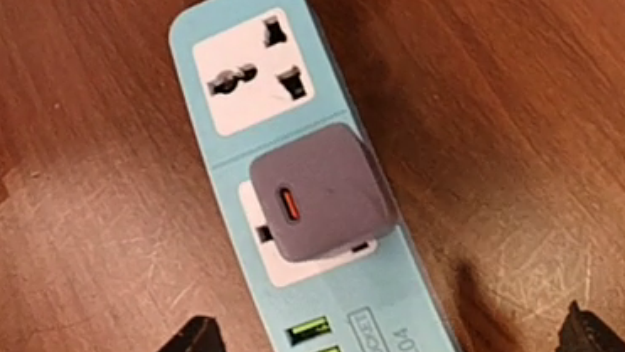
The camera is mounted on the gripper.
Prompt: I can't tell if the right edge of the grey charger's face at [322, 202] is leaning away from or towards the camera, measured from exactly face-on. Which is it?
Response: towards the camera

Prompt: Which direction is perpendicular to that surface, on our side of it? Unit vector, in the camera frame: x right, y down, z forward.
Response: (-0.21, -0.11, -0.97)

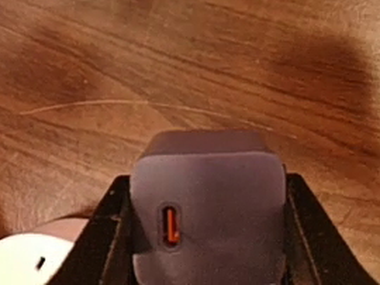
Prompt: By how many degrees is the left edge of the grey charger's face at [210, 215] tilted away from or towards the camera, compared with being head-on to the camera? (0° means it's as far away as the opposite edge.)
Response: 0°

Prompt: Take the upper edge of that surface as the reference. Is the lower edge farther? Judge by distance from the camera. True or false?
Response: true

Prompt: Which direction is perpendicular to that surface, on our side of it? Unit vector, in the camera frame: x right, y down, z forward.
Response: (-0.04, 0.18, -0.98)

